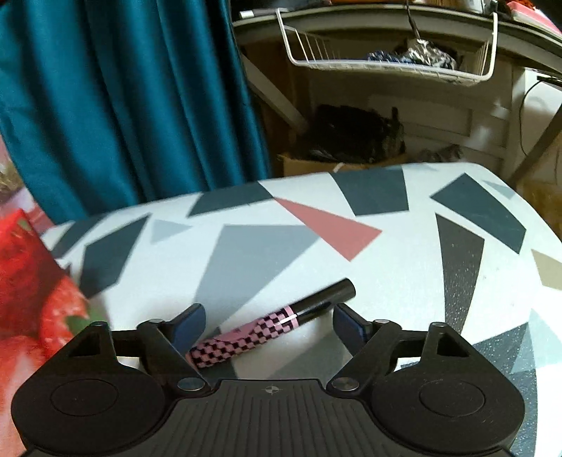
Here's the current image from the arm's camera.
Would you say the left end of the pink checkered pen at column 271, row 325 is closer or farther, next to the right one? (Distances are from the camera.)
closer
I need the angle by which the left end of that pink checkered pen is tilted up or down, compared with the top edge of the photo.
26° down
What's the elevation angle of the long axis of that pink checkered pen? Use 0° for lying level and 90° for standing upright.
1°
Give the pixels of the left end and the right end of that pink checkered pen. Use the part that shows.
column 188, row 362 and column 352, row 283
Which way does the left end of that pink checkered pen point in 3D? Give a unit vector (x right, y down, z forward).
[-0.88, 0.36, -0.30]
